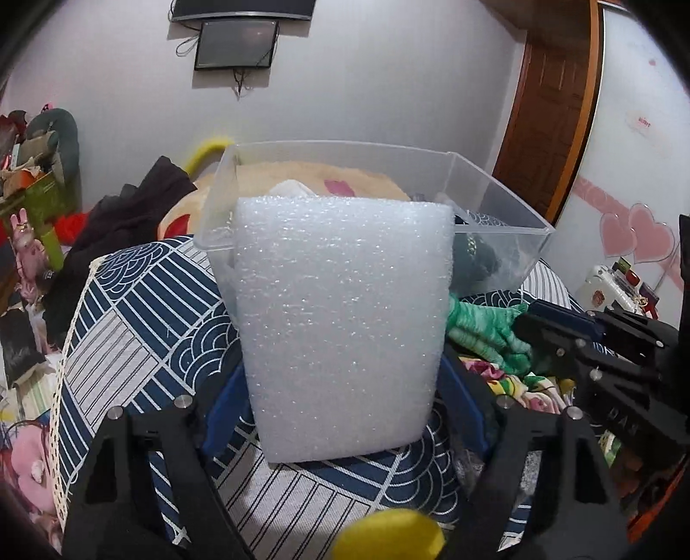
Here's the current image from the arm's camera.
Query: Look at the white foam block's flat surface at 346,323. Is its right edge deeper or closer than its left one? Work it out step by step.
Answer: Normal (right, down, forward): (0.20, 0.16, -0.97)
Result: Deeper
